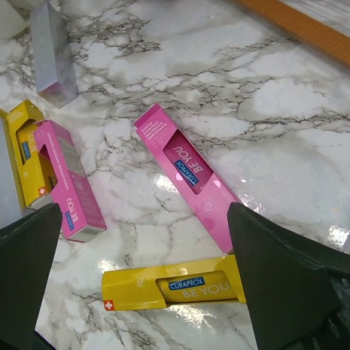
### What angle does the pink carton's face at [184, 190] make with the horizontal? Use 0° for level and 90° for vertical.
0 degrees

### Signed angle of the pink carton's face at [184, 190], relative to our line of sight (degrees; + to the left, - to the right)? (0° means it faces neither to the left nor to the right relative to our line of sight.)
21

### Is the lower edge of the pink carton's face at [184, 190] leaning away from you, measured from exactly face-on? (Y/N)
N

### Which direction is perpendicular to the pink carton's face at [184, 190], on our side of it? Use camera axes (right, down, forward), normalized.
(-0.38, -0.27, -0.89)

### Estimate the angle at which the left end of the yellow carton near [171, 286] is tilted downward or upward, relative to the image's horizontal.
downward by 7 degrees

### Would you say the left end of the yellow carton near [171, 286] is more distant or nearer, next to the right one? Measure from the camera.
more distant

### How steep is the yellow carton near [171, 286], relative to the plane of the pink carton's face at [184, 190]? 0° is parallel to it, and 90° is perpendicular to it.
7 degrees

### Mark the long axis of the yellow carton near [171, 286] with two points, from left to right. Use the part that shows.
[102, 294] and [240, 277]

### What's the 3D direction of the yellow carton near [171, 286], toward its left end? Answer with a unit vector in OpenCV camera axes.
(-0.96, 0.22, 0.20)

